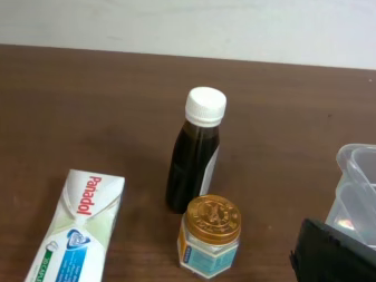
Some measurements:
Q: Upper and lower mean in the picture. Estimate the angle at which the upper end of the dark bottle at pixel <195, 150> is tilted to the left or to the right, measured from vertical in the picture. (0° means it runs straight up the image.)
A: to the right by 16 degrees
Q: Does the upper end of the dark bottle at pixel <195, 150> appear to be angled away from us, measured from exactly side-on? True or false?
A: false
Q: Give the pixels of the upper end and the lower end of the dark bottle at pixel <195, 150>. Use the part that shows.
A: <213, 88> and <176, 212>
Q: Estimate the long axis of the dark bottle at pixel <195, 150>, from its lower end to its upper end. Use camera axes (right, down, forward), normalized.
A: [0.24, -0.83, -0.50]
